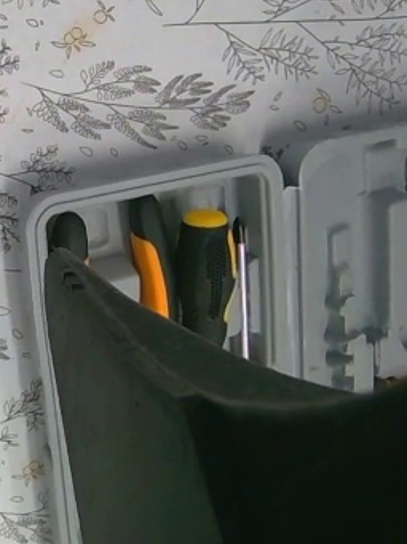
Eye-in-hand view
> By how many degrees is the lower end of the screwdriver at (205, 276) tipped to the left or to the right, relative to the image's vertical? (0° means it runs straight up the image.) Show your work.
Ends: lower (204, 344); upper (207, 209)
Result: to the left by 1 deg
